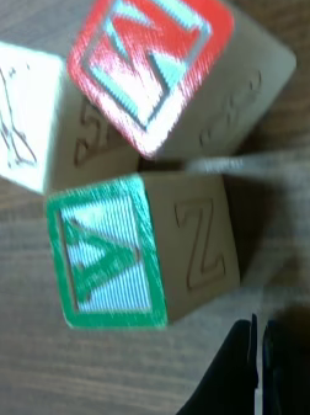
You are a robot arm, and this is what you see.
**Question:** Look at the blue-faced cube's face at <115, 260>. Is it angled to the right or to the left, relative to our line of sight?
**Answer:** to the left

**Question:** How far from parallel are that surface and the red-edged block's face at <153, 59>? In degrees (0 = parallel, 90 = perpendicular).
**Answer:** 2°

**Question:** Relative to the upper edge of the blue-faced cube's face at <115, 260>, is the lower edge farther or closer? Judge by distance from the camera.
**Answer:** farther

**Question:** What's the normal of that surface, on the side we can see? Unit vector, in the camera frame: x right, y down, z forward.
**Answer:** x=-0.63, y=0.14, z=-0.76

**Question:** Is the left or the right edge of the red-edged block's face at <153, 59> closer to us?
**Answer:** the right edge

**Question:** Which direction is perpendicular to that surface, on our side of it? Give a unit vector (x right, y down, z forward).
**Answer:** x=-0.63, y=0.11, z=-0.77

